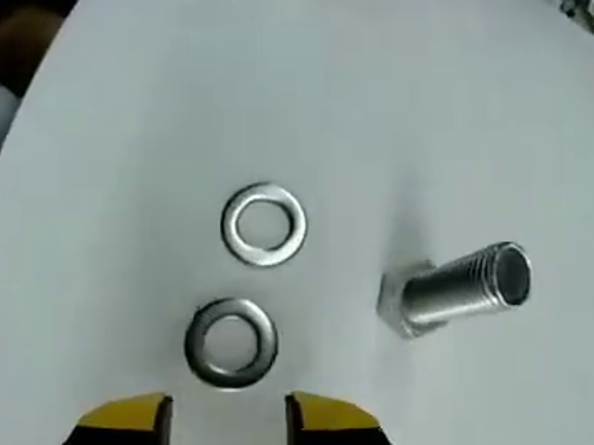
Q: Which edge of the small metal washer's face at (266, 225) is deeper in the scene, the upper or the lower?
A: Upper
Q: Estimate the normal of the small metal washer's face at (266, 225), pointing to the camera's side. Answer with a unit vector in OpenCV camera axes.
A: (0.15, -0.30, -0.94)
